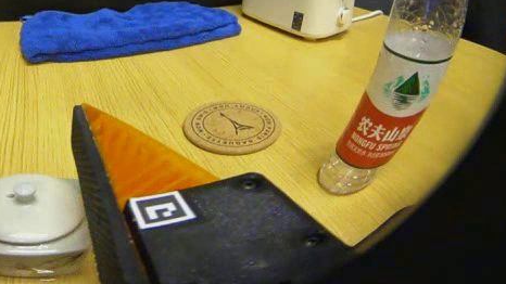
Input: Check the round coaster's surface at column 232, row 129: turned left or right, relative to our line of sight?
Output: right
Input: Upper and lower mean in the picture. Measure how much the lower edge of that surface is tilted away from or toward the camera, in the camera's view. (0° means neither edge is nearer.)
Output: 52° toward
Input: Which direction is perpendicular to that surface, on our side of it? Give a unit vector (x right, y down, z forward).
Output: [0.19, -0.76, -0.62]
